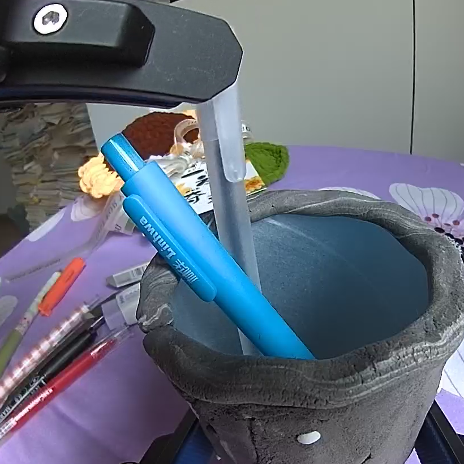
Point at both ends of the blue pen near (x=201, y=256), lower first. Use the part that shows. (x=300, y=369) and (x=108, y=140)
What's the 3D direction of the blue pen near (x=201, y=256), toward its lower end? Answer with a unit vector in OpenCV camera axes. [0.61, 0.77, 0.18]
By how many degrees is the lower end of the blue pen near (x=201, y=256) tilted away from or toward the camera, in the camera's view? away by 12°
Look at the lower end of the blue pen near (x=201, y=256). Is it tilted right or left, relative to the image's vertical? right
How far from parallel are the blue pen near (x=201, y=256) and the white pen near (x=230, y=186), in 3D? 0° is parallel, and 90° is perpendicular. 30°
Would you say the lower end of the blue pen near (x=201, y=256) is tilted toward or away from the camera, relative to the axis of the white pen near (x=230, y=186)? toward
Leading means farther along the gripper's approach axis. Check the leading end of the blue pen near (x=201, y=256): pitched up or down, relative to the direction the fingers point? down
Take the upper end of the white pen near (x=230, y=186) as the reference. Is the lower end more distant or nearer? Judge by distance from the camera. more distant
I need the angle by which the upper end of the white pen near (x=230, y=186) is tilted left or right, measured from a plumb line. right by 3°
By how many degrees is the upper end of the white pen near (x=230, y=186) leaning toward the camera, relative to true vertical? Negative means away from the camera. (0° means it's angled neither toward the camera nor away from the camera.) -6
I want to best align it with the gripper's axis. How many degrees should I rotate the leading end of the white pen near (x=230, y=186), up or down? turn it up by 68°
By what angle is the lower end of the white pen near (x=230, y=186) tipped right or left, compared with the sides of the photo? right by 8°
